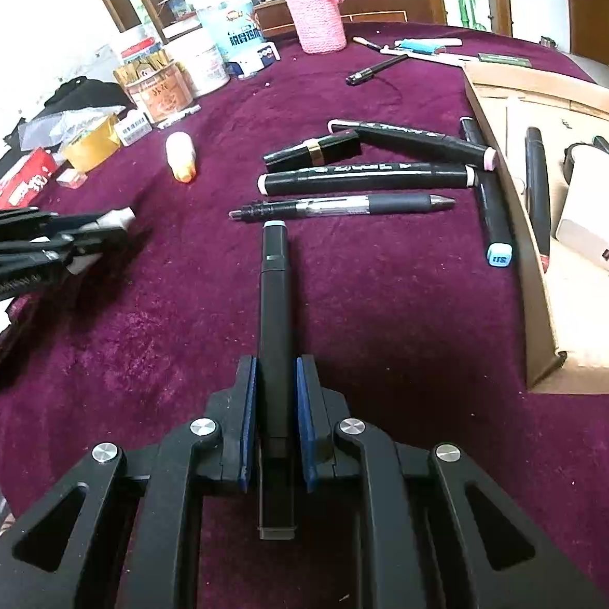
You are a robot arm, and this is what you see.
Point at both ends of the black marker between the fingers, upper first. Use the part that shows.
(277, 221) and (276, 539)
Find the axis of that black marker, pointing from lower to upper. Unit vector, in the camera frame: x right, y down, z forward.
[-0.05, -0.84, 0.53]
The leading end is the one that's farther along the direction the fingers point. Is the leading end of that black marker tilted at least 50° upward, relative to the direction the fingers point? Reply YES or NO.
NO
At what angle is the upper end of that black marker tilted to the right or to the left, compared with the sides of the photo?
0°
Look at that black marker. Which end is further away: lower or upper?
the upper end
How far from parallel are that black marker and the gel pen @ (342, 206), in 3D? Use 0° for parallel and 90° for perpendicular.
79°
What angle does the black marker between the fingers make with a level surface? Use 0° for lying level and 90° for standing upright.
0°
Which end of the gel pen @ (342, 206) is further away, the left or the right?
the left end
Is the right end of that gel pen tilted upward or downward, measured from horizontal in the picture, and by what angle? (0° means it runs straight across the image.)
3° upward
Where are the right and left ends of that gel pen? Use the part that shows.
(456, 203) and (229, 215)
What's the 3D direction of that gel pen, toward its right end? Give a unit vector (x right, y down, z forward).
[0.97, 0.01, -0.26]
